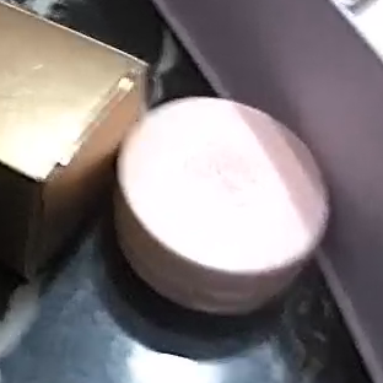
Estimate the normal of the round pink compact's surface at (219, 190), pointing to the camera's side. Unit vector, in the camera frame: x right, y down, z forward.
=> (0.19, -0.60, -0.78)
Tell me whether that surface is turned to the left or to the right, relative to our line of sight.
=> To the right.
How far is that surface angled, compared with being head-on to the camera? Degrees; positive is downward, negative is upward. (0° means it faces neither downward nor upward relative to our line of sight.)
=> -38
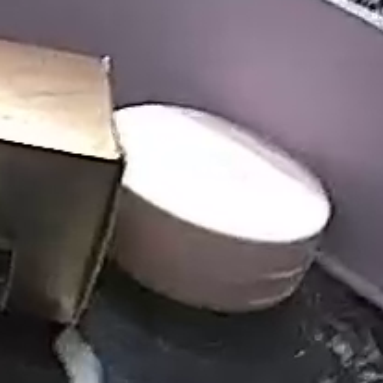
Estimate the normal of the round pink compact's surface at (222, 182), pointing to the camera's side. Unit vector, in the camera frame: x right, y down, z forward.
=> (0.31, -0.81, -0.49)
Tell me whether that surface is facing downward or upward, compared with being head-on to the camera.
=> Upward.
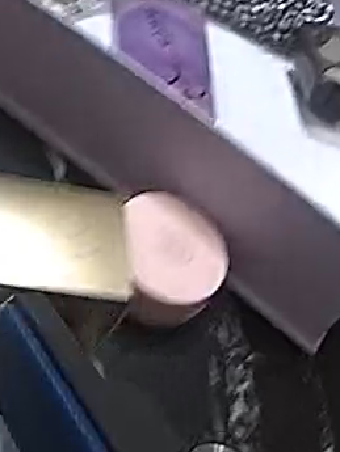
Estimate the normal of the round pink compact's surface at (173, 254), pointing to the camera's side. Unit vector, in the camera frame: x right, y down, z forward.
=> (0.43, -0.56, -0.71)
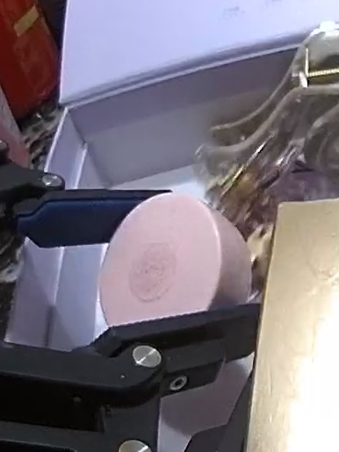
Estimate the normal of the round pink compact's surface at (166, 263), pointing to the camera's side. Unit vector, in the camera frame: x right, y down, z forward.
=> (-0.47, -0.46, -0.75)
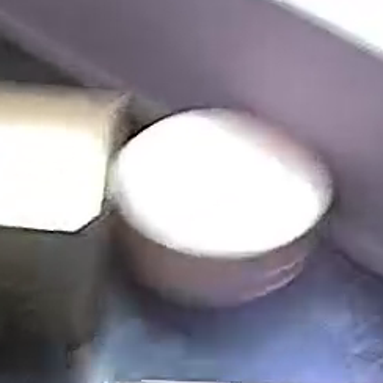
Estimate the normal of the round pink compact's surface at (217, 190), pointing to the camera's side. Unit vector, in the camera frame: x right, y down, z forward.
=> (0.11, -0.71, -0.69)
